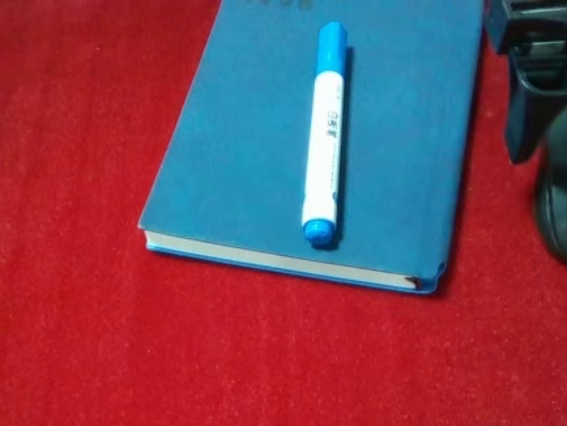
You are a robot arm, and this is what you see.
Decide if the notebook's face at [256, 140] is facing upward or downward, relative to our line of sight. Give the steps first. Normal (right, down, forward): [-0.01, -0.60, -0.80]
Result: Up.
